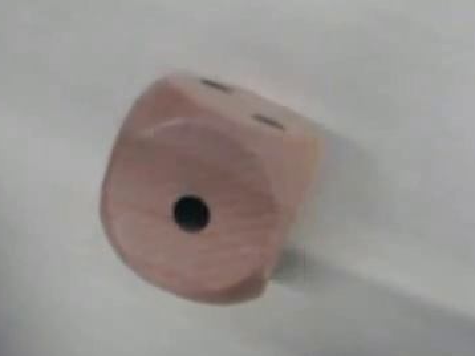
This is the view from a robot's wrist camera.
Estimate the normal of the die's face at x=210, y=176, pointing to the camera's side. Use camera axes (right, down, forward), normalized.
[-0.21, 0.20, -0.96]
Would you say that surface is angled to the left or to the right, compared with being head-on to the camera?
left
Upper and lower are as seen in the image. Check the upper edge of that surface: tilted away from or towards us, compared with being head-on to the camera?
towards
